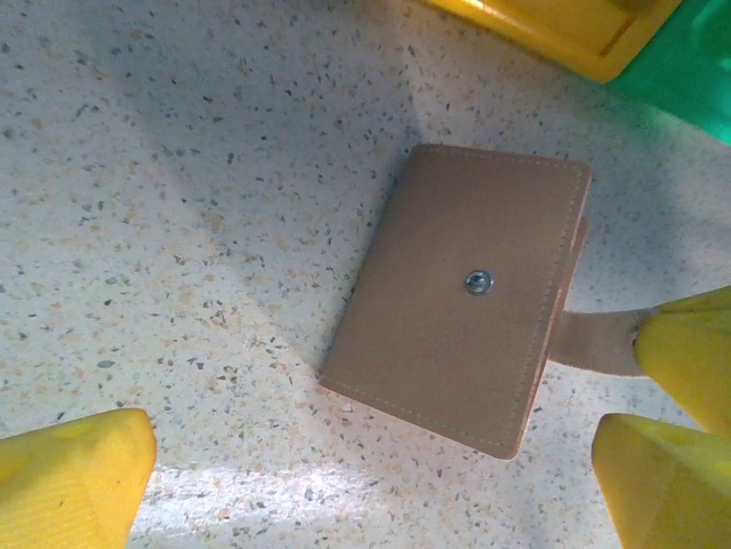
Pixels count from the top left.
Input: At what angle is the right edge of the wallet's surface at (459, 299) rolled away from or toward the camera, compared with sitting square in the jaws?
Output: Toward by 26 degrees
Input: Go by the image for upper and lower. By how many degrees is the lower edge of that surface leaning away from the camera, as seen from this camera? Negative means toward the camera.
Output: -16
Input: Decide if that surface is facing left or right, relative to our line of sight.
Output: Left
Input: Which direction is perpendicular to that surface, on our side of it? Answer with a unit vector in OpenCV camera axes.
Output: (-0.45, -0.31, -0.84)
